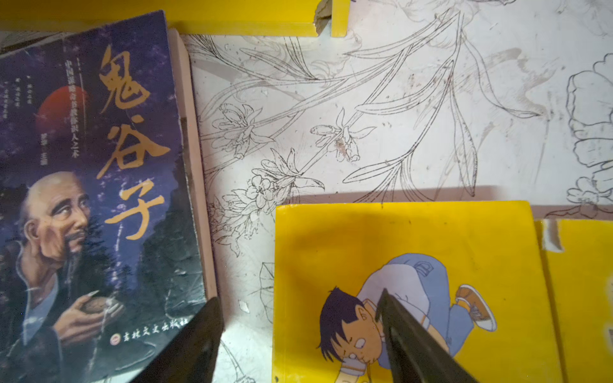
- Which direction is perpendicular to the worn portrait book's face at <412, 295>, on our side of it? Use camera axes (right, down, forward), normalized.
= [-0.14, -0.15, -0.98]
